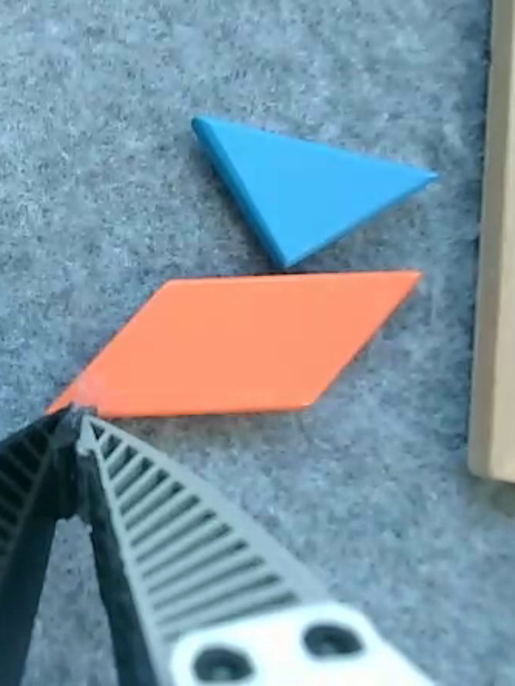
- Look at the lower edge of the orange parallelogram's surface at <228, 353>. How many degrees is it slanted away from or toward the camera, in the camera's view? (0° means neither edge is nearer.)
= 3° toward.
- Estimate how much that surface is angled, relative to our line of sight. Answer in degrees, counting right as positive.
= 9
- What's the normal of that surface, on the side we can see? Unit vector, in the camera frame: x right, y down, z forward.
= x=0.20, y=-0.07, z=-0.98
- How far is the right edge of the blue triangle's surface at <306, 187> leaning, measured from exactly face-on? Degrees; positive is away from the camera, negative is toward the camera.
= 15
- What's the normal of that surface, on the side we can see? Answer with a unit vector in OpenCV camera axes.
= x=0.19, y=-0.01, z=-0.98
